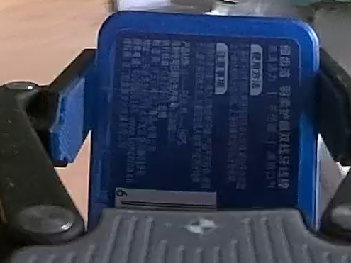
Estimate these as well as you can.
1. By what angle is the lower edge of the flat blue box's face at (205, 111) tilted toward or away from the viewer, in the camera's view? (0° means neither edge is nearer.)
3 degrees toward
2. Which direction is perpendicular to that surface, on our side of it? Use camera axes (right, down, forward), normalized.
[-0.04, -0.01, -1.00]
